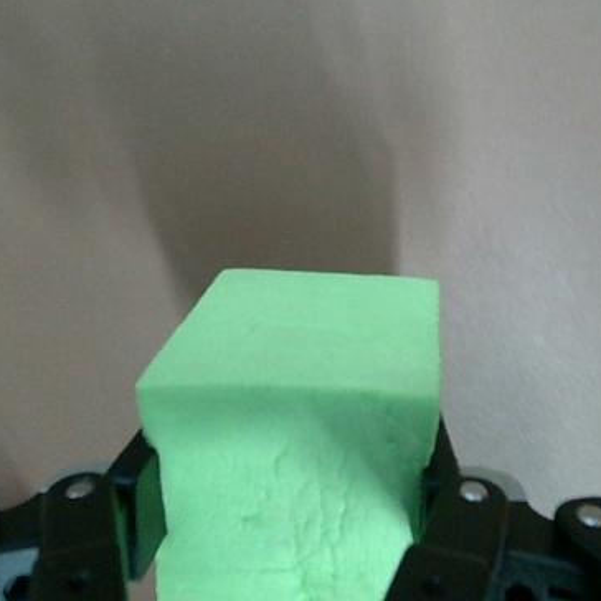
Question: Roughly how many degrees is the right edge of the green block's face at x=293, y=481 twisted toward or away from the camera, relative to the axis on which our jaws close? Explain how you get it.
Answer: Normal (right, down, forward): x=-0.12, y=0.38, z=-0.92
Line between the fingertips: x=1.00, y=-0.01, z=-0.07
Result: Toward the camera by 4 degrees.

